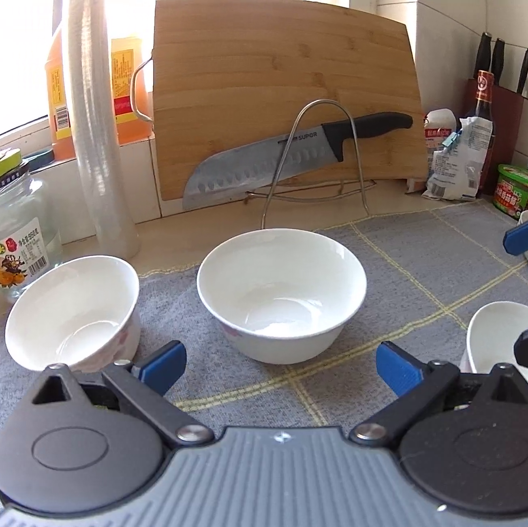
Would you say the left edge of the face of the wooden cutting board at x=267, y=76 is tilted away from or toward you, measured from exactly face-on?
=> Toward.
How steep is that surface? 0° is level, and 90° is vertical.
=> 68 degrees.
